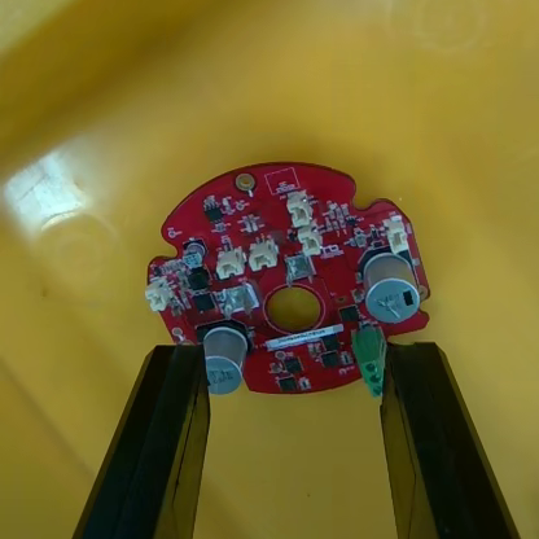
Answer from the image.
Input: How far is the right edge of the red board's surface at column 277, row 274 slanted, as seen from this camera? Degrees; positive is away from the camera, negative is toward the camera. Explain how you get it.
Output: Normal (right, down, forward): (-0.08, 0.55, -0.83)
Result: -4
